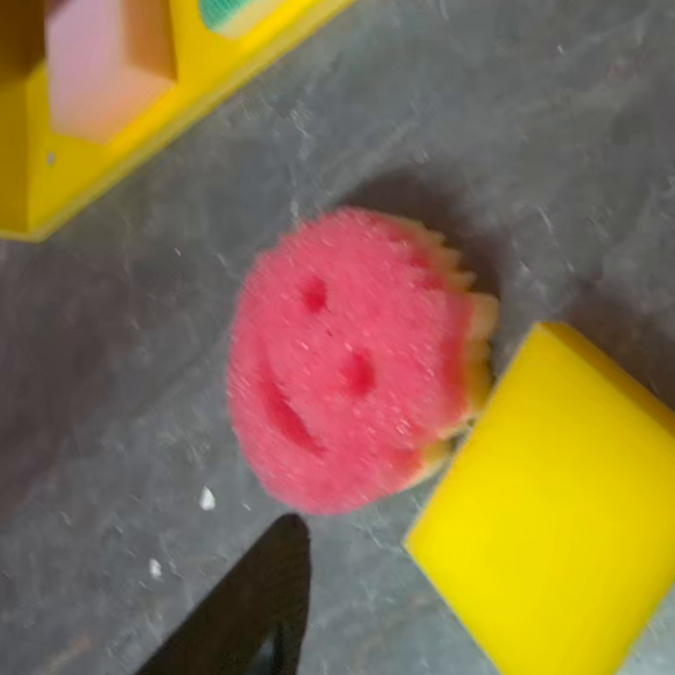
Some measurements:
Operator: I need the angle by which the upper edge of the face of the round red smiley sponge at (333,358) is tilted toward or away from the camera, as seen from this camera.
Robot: toward by 3 degrees
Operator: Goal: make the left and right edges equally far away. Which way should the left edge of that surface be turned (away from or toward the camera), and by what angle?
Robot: turn it toward the camera by 44 degrees
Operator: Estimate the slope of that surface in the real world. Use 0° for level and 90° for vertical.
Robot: 2 degrees
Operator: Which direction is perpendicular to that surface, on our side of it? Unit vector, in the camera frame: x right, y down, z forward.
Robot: [-0.69, 0.02, -0.72]
